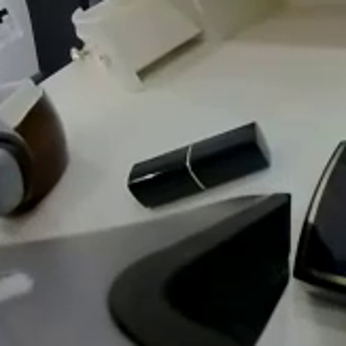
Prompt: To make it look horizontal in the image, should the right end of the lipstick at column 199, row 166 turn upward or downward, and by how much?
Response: turn it down by 21 degrees

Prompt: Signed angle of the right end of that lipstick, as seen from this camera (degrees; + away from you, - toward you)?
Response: -23

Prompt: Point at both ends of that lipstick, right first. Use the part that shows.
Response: column 265, row 141 and column 130, row 192

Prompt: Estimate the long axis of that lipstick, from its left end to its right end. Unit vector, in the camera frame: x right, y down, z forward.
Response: [0.83, -0.32, -0.45]

